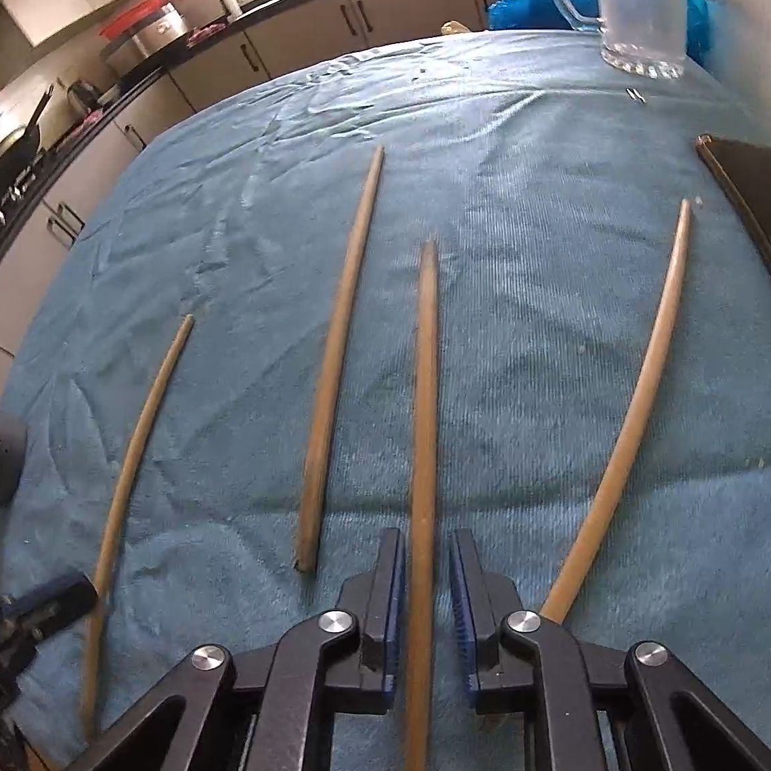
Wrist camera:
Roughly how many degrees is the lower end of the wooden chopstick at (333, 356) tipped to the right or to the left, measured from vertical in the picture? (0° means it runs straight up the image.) left by 10°
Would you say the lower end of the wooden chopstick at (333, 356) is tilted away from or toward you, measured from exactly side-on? toward
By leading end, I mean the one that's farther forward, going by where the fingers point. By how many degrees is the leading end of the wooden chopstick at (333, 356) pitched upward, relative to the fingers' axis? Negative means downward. 55
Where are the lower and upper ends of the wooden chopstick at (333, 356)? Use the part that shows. (304, 572) and (381, 146)
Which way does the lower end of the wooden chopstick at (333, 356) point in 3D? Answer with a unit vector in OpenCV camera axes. (-0.09, 0.89, -0.44)
